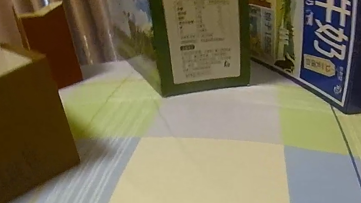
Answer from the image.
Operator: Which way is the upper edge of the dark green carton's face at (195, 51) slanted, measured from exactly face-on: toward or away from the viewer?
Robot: toward
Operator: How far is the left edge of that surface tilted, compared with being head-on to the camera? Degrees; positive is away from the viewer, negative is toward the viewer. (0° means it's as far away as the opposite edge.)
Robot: -22
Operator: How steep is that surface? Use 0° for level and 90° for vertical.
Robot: 90 deg
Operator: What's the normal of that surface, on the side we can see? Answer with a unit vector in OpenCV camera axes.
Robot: (0.31, 0.39, -0.87)
